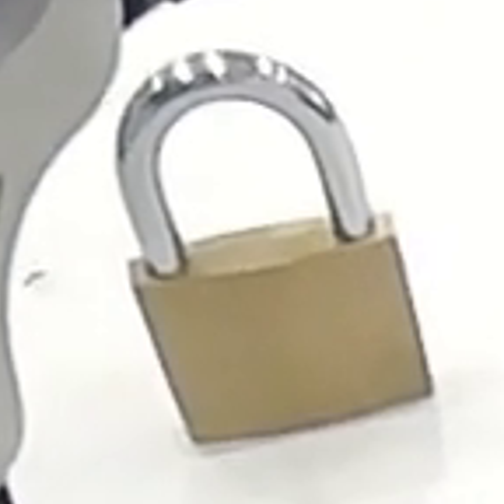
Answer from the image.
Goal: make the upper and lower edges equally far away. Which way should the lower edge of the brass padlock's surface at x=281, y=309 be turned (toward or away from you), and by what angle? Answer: turn it 26 degrees toward me
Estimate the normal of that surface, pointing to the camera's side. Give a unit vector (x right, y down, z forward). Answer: (0.02, 0.42, -0.91)
